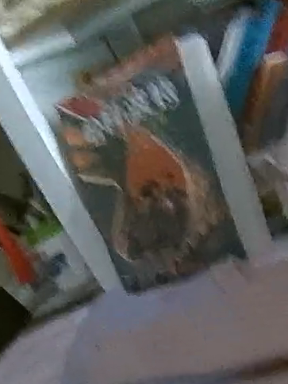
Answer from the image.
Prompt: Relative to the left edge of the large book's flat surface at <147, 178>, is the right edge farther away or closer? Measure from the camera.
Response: Closer.

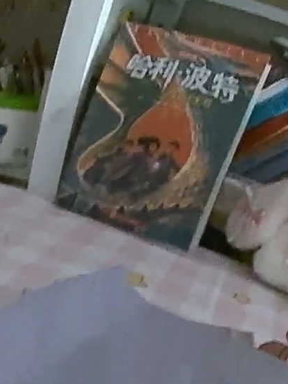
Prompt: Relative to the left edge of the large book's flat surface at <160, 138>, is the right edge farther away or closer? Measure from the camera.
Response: Closer.

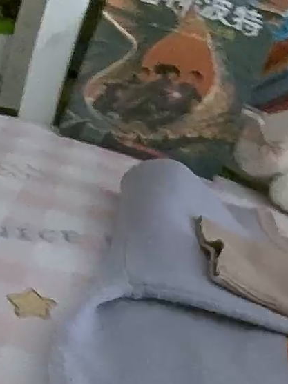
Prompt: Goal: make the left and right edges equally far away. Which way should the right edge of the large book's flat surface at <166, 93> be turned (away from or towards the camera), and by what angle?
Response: Turn it 6 deg away from the camera.

